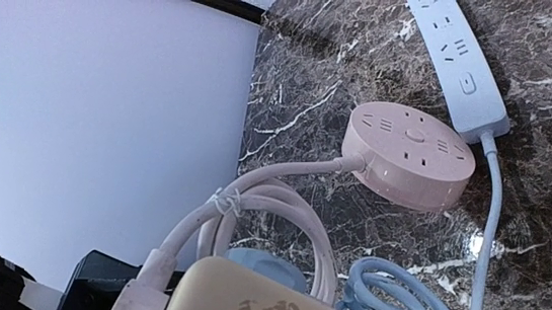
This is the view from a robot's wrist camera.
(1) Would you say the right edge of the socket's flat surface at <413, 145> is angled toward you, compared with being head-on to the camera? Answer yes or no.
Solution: No.
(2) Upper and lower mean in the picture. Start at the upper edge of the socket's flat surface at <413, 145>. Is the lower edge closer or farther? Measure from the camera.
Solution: Closer.
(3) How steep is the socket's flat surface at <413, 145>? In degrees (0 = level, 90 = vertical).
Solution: 67 degrees.
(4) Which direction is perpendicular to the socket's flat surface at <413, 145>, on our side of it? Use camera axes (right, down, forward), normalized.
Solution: x=0.11, y=-0.76, z=-0.64
